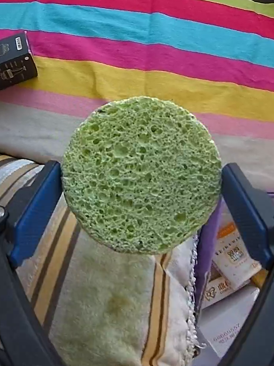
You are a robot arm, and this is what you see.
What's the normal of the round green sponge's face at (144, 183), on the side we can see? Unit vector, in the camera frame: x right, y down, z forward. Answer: [0.06, -0.02, -1.00]
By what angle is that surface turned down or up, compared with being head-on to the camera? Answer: 1 degree up
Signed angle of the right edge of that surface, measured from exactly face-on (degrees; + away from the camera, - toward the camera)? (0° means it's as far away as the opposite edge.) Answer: 5
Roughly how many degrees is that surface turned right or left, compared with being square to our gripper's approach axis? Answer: 5 degrees right
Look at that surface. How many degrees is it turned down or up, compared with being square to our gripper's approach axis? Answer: 36 degrees up
